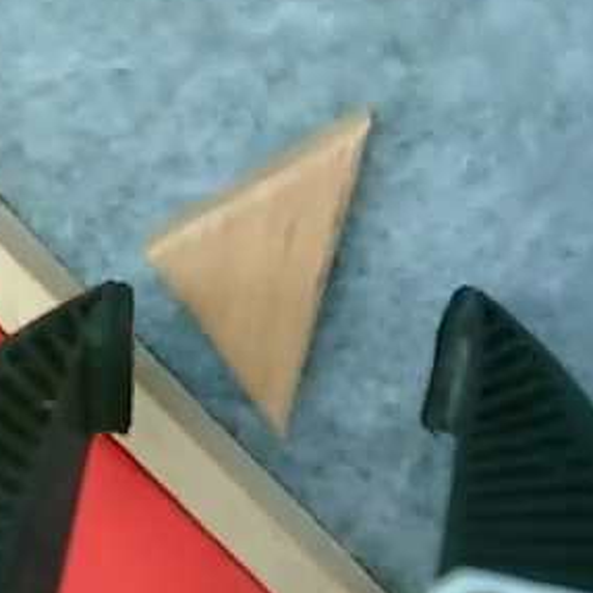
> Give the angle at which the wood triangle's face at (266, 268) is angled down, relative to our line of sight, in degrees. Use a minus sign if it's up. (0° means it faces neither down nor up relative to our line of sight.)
25
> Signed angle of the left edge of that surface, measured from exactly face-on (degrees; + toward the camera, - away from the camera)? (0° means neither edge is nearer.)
-4
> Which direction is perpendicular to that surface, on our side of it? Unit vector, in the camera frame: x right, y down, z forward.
x=-0.03, y=0.45, z=-0.89
